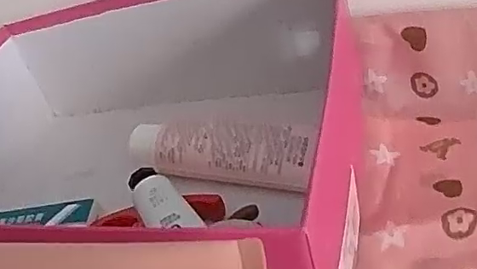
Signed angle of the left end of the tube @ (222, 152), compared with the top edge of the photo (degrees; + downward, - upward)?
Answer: -5
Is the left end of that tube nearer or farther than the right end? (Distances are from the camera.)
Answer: Farther
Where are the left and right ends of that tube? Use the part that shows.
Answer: (129, 144) and (314, 161)
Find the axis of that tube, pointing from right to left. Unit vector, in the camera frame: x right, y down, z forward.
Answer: [-0.94, -0.07, 0.34]
